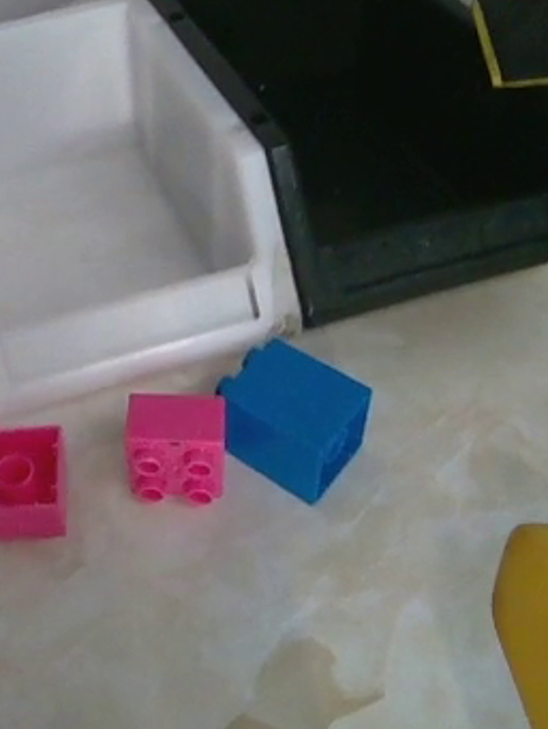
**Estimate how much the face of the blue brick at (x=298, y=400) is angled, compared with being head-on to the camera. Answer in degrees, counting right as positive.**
5

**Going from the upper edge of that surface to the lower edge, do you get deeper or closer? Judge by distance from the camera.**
Closer

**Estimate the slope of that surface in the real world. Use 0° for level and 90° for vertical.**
3°

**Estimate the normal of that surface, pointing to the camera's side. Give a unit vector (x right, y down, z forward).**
[0.04, -0.61, -0.79]

